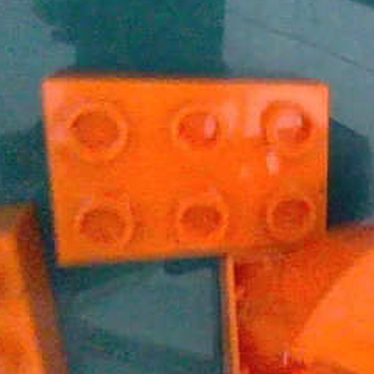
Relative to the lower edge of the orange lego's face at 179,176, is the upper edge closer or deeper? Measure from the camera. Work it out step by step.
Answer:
Normal (right, down, forward): [0.05, 0.22, -0.97]
Result: Closer.
